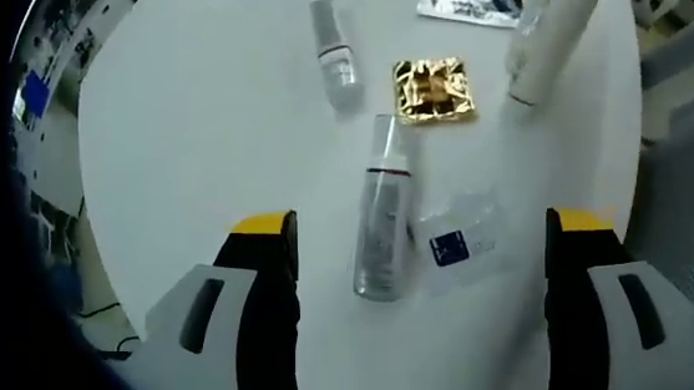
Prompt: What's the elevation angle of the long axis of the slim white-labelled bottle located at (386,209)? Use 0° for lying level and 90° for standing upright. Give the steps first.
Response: Ends: upper (395,115); lower (379,301)
Axis, lower to upper (right, down, forward): (0.15, -0.98, 0.14)
Up: (-0.25, -0.18, -0.95)
Result: 0 degrees.

